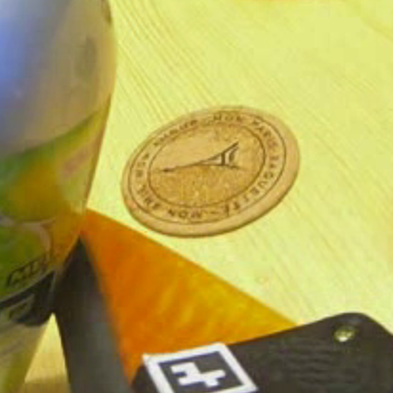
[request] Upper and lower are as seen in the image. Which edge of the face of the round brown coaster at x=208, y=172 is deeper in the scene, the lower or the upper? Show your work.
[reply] Normal (right, down, forward): (-0.21, -0.56, -0.80)
Result: Upper
